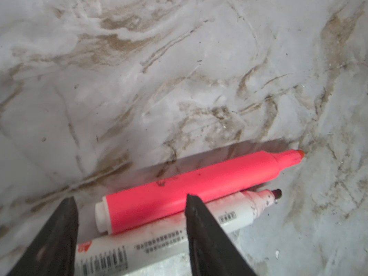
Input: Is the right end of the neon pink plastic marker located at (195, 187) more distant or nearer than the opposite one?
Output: more distant
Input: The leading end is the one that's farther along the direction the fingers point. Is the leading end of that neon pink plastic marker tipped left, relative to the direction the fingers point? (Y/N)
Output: N
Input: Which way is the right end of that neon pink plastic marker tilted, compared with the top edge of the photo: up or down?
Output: up
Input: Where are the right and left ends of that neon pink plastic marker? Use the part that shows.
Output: (303, 152) and (95, 220)
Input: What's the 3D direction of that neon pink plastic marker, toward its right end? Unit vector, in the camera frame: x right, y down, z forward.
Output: x=0.89, y=-0.24, z=0.38
